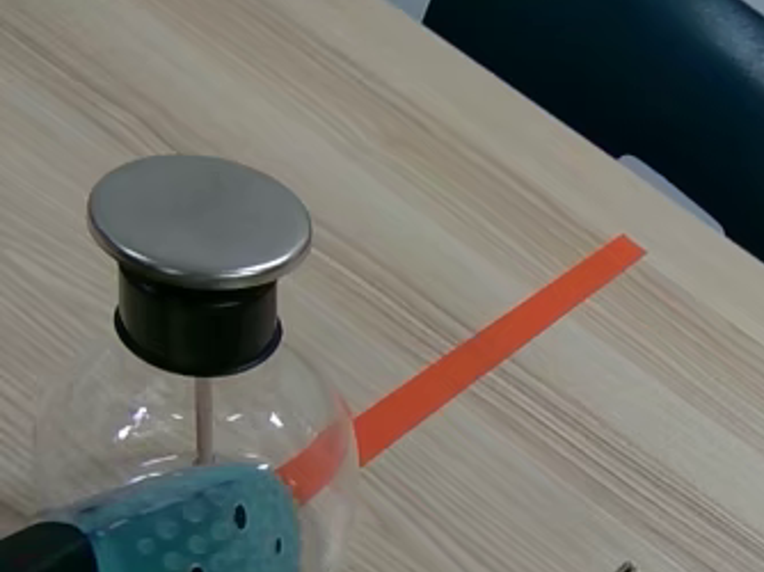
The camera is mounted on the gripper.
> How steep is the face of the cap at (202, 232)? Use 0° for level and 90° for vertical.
6°.
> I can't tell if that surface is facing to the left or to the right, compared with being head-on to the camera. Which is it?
Right.
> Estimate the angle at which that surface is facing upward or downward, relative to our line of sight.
Up by 48°.
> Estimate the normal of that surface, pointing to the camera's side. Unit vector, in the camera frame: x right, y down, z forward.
[0.21, -0.70, -0.68]
